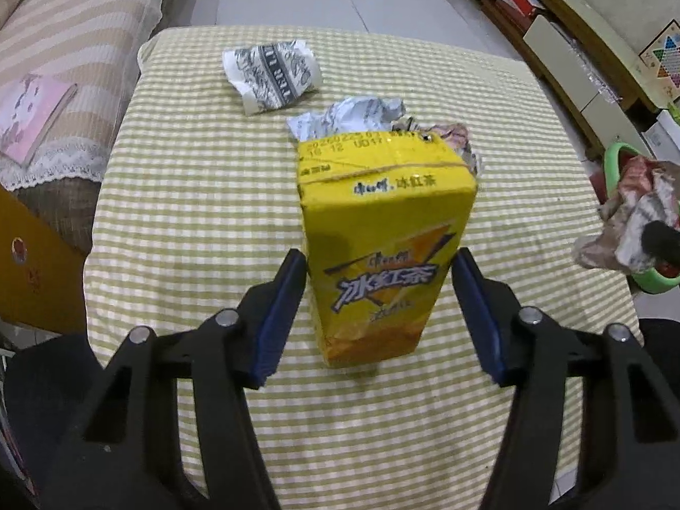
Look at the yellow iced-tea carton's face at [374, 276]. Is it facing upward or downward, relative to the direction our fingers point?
down
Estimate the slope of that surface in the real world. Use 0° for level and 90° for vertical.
67 degrees
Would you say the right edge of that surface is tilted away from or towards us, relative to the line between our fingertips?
away
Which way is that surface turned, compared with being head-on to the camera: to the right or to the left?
right
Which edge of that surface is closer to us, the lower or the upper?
upper
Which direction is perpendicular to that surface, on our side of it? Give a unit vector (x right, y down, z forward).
x=0.12, y=0.77, z=-0.63
